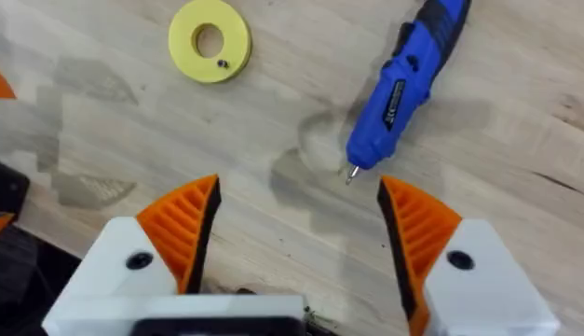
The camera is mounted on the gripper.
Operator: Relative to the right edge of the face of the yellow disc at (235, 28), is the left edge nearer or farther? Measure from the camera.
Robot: Farther.
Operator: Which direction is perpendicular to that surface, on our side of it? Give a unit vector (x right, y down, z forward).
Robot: [-0.10, 0.17, -0.98]
